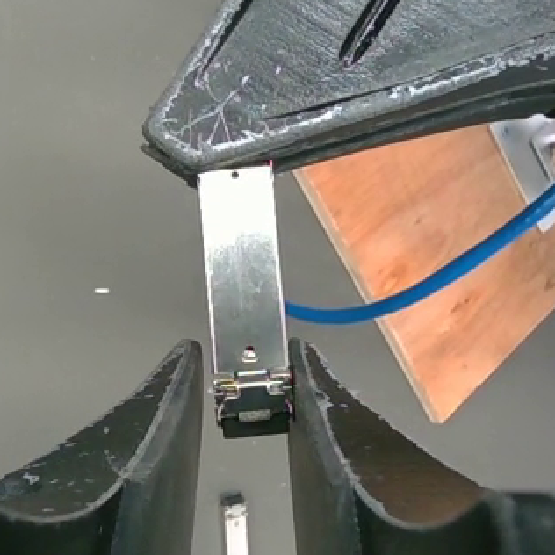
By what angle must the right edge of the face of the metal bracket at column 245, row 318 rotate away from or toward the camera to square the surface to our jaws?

turn it 1 degree toward the camera

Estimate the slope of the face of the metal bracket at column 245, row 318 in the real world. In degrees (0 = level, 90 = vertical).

26 degrees

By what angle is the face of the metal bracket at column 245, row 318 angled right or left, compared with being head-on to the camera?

1 degree right

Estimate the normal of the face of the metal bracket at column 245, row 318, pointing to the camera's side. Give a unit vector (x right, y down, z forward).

[0.06, -0.02, -1.00]

